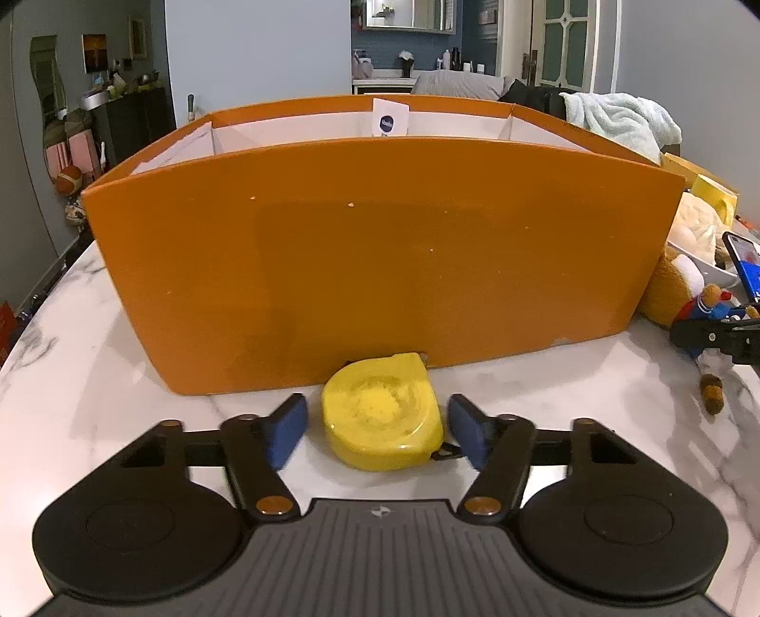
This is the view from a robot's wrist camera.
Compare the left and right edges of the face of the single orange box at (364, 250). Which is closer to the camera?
The left edge

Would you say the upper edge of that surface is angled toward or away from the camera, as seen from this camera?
Toward the camera

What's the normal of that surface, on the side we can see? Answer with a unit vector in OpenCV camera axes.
[0.18, 0.62, -0.77]

